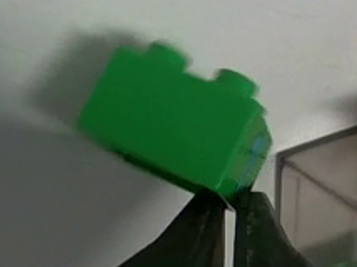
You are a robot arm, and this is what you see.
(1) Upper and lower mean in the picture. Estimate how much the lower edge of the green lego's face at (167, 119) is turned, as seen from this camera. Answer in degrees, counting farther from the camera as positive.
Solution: -14
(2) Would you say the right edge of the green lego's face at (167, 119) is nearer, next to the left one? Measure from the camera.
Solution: yes
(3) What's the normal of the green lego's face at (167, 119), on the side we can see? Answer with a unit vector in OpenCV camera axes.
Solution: x=-0.20, y=-0.21, z=-0.96
